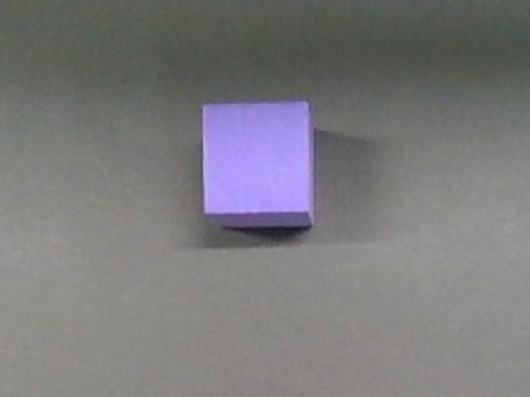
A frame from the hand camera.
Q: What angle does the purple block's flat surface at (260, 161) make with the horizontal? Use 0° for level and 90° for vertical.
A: 3 degrees.
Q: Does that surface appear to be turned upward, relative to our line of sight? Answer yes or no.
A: Yes.
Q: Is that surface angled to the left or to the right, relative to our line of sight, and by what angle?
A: Left by 4 degrees.
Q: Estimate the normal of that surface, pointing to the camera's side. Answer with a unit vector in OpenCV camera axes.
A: x=-0.07, y=-0.14, z=-0.99
